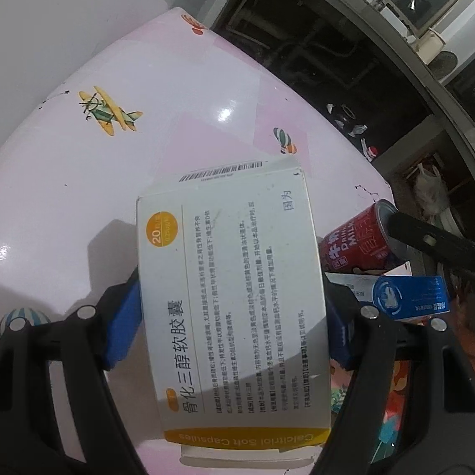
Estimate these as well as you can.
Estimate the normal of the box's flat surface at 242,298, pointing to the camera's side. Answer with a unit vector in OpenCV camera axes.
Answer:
(-0.15, -0.15, -0.98)
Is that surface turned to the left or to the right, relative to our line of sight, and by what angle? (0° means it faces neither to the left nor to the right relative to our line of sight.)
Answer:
Left by 7°.
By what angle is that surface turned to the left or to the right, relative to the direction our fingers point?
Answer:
Left by 13°.
